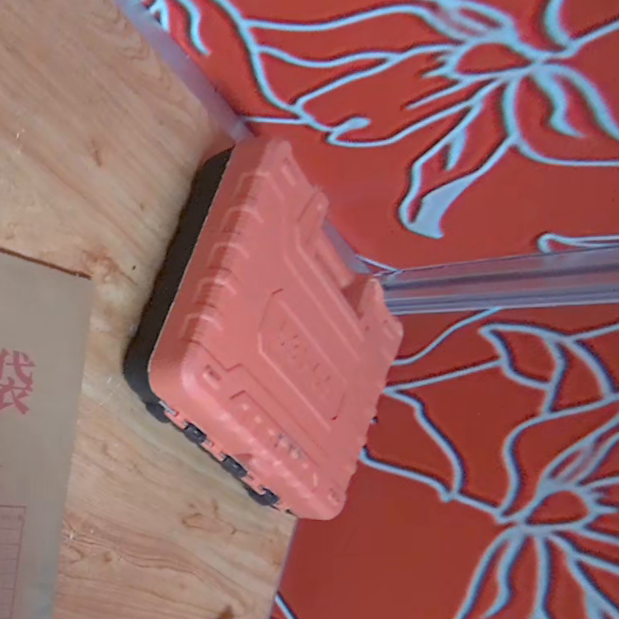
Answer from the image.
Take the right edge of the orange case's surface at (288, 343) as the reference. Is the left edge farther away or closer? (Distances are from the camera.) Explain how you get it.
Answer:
Normal (right, down, forward): x=0.90, y=0.00, z=-0.43
Result: Closer.
